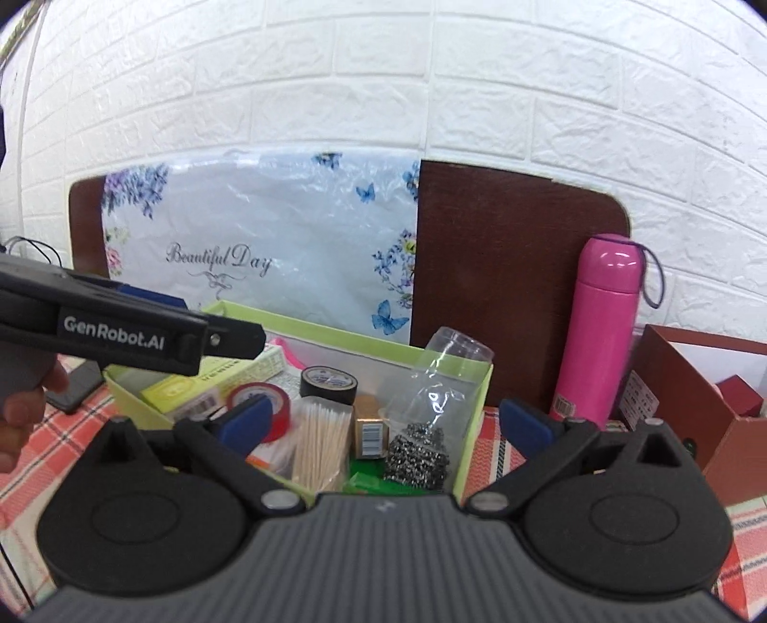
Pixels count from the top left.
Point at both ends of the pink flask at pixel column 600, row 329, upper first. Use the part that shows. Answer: column 614, row 234 and column 576, row 423
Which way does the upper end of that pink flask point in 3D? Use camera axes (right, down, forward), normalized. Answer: (0.02, -0.96, -0.29)
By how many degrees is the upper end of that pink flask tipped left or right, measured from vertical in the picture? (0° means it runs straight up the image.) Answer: 11° right
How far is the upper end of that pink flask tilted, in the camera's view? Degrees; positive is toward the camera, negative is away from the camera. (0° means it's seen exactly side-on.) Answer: 17
